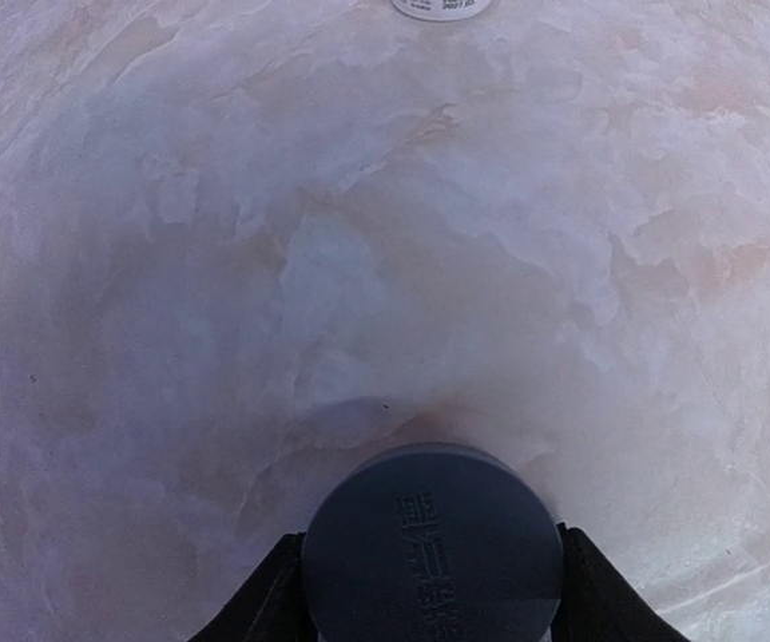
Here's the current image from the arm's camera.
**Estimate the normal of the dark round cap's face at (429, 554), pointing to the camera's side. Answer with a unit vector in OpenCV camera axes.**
[-0.13, -0.26, -0.96]

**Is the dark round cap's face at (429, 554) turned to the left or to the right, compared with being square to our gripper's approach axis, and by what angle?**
Left by 3 deg

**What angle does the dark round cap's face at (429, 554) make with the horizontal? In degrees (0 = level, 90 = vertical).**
4 deg

